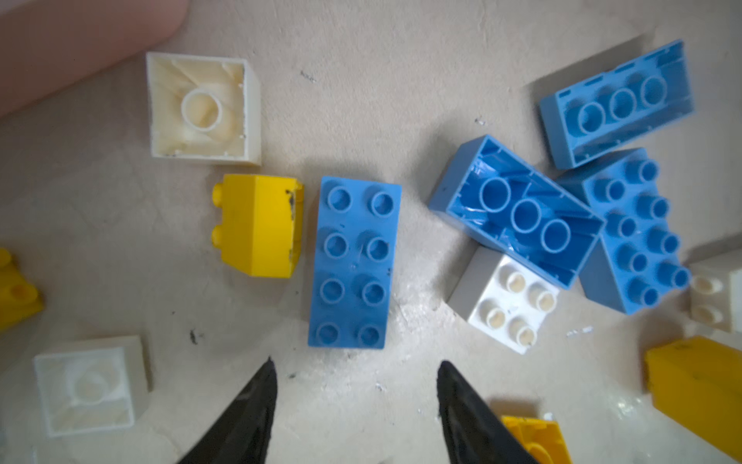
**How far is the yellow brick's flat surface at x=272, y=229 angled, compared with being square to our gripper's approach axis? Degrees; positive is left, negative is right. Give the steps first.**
Normal (right, down, forward): [0.19, 0.17, -0.97]
Fingers: [-0.06, -0.47, 0.88]
Result: -8

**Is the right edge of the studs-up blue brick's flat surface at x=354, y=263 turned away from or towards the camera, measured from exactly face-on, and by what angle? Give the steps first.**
Normal (right, down, forward): [0.15, 0.12, -0.98]
Result: 5° away.

